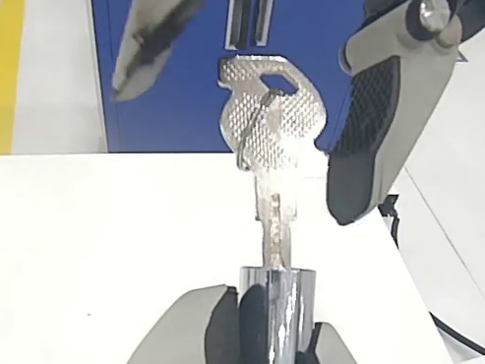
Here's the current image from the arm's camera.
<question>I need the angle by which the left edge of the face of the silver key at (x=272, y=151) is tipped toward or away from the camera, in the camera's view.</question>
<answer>Toward by 4°</answer>
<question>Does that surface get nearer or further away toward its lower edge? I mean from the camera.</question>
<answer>Nearer</answer>
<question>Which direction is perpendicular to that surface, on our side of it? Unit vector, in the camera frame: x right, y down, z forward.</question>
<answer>[0.01, -0.29, -0.96]</answer>
